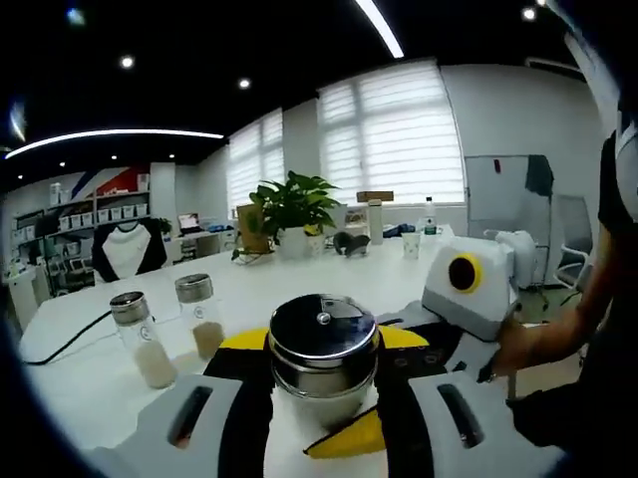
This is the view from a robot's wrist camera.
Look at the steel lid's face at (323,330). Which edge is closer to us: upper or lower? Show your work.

Normal (right, down, forward): [-0.06, -0.91, -0.41]
Result: the lower edge

